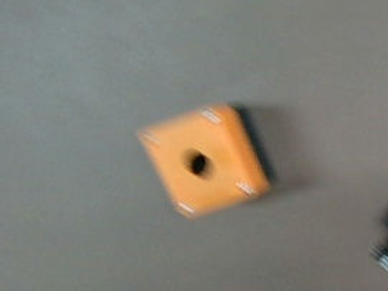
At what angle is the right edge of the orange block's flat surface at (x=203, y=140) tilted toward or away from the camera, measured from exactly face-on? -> toward the camera by 25 degrees
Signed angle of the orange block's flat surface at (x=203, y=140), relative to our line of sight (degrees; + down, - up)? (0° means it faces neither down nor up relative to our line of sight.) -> 9
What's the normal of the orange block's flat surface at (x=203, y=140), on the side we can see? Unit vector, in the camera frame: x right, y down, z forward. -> (-0.44, 0.16, -0.89)
